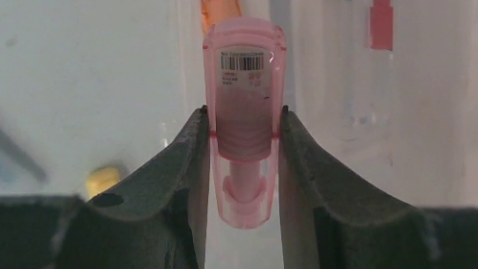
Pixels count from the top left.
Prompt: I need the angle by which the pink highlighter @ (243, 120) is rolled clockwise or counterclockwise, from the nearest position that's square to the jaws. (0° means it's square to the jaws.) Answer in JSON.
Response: {"direction": "CCW", "degrees": 1}

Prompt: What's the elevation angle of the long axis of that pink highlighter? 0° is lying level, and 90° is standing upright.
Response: 13°

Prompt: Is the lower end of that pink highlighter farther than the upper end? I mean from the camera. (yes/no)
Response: yes

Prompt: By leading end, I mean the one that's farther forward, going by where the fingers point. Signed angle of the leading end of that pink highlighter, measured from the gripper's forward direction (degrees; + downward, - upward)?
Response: -66

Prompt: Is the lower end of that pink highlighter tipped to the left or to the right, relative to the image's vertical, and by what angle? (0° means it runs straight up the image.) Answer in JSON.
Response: {"direction": "right", "degrees": 1}

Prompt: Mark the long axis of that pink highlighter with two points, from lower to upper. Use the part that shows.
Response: (245, 228) and (242, 17)

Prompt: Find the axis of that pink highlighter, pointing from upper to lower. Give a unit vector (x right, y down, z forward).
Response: [0.02, 0.81, 0.59]

